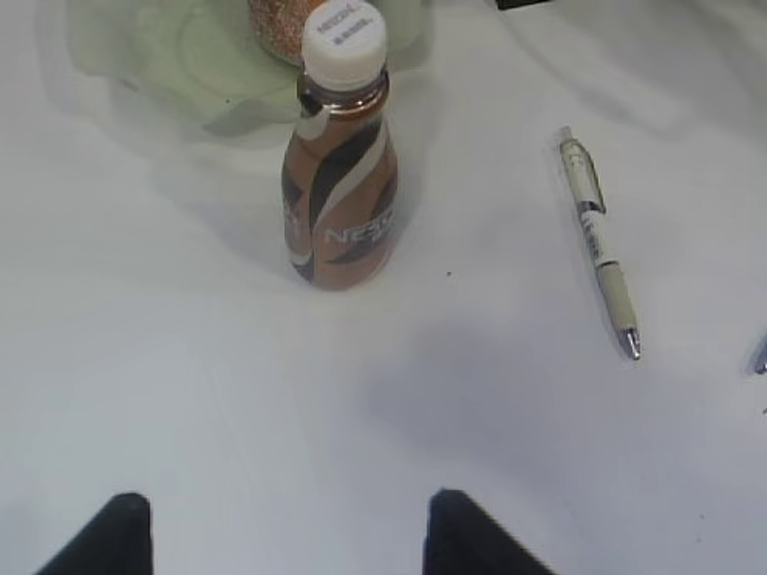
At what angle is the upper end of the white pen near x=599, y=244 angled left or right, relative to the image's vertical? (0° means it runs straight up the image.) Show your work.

Ends: upper x=566, y=127; lower x=633, y=360
Result: 16 deg left

